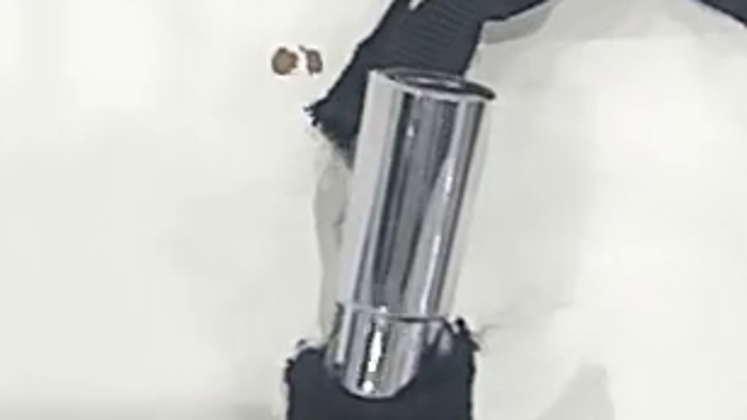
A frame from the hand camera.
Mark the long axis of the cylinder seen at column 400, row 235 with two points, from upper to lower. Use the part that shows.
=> column 431, row 71 and column 368, row 398
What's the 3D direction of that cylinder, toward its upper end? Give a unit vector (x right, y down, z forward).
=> [0.17, -0.95, -0.27]
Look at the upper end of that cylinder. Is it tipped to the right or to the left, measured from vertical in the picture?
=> right
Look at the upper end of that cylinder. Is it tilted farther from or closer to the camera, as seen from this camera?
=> closer
